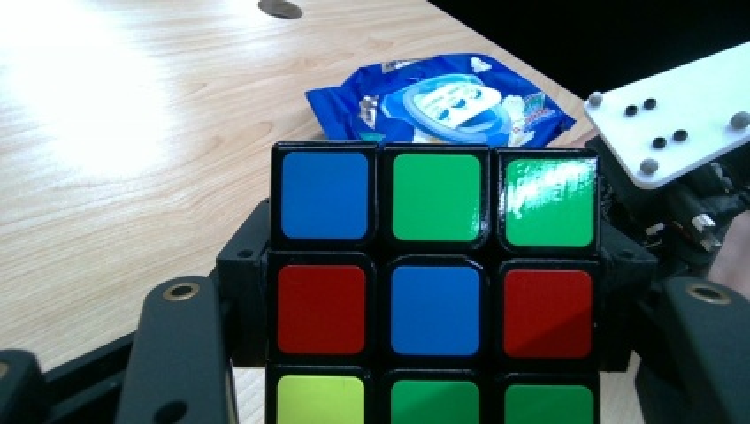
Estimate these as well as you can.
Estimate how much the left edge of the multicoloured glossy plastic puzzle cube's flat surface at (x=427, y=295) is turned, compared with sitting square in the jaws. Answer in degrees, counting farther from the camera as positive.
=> 3
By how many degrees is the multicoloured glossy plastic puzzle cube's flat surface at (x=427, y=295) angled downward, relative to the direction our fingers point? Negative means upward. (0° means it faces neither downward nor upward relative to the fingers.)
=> -20
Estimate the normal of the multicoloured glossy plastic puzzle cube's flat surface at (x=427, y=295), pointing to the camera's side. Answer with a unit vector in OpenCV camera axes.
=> (-0.05, -0.05, -1.00)
